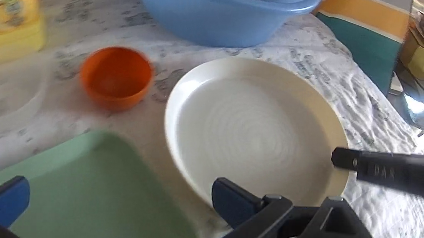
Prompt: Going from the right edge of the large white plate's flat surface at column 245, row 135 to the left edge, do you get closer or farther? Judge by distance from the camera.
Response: closer

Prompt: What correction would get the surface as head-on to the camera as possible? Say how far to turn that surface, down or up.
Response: turn it 36 degrees down

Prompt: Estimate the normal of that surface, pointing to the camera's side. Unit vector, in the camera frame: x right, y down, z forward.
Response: (0.21, -0.61, -0.76)

